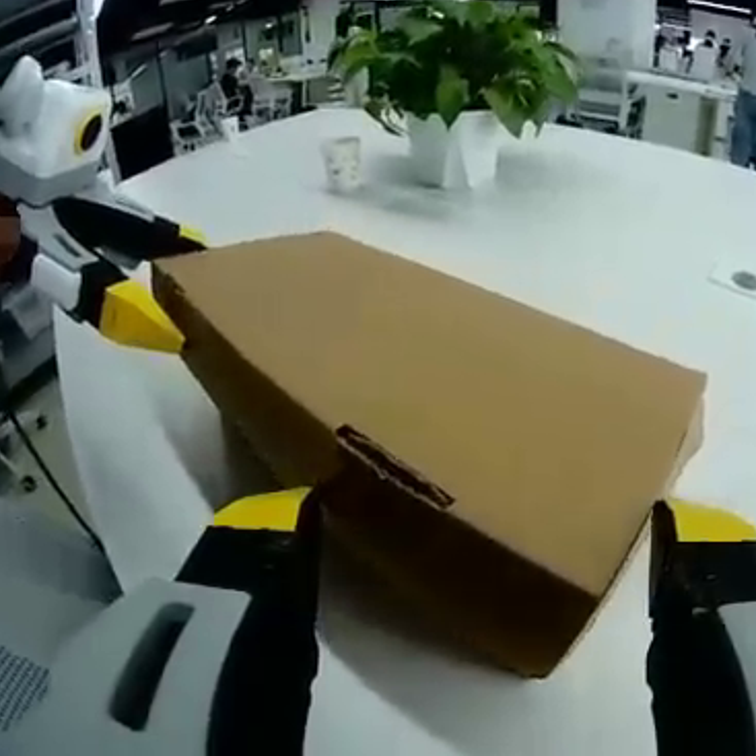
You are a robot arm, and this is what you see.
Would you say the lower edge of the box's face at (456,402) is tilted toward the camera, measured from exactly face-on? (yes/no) Yes.
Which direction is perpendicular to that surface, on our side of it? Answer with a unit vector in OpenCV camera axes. (-0.03, -0.81, -0.58)
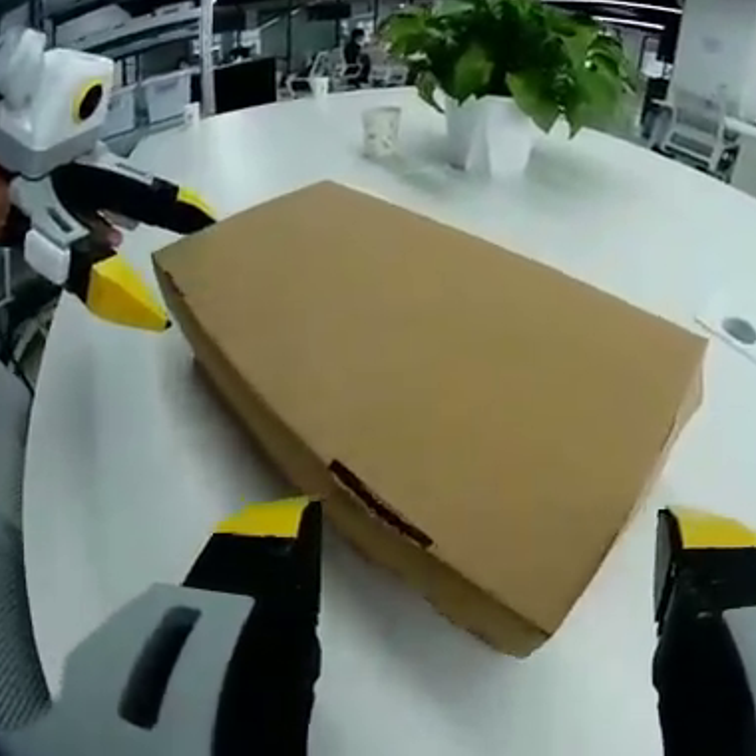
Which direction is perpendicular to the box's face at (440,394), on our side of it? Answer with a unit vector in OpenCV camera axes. (-0.10, -0.69, -0.71)
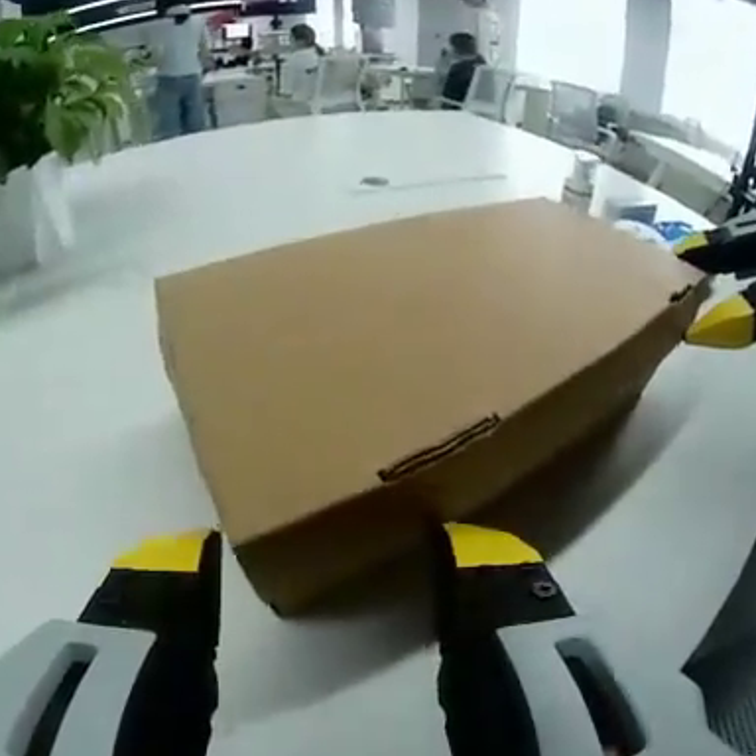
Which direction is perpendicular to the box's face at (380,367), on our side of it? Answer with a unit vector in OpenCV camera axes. (0.04, -0.72, -0.69)
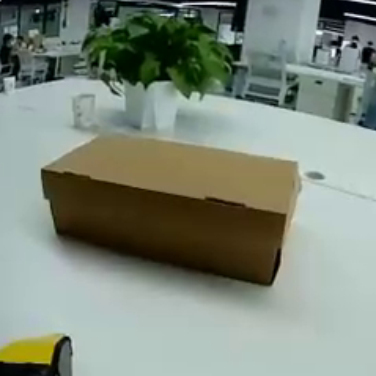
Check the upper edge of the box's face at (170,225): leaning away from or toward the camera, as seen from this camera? Toward.
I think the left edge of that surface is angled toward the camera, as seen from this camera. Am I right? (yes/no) No.
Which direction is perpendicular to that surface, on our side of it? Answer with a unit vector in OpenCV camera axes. (-0.35, 0.43, -0.83)
